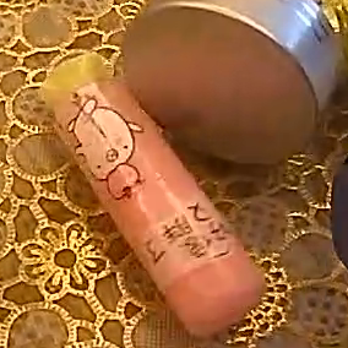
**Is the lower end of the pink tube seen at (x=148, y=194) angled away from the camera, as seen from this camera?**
No.

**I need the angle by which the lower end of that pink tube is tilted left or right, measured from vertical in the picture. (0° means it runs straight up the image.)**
33° right.

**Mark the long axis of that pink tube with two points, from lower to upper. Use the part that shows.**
(x=236, y=325) and (x=62, y=61)

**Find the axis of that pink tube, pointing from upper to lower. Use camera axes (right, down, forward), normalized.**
(0.52, 0.76, -0.39)

